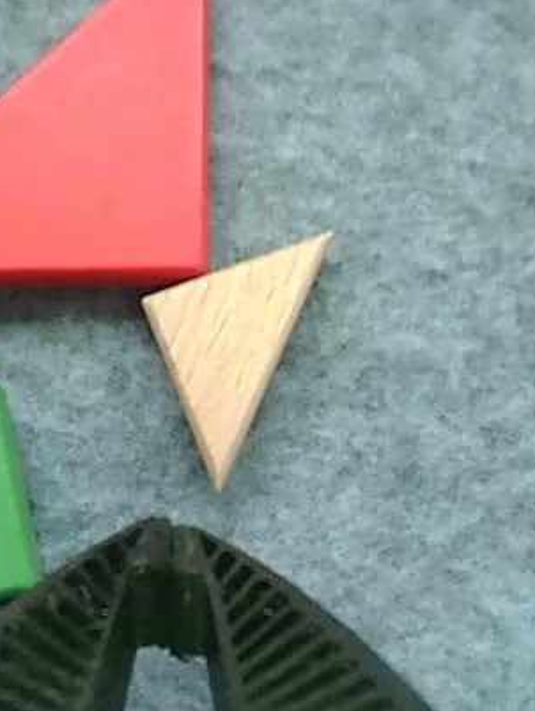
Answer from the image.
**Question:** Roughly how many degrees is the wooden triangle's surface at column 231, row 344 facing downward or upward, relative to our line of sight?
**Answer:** 12 degrees up

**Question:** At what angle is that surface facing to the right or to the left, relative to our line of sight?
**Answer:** 0 degrees

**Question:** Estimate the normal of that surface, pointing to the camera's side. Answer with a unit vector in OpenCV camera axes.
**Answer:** [0.05, -0.20, -0.98]

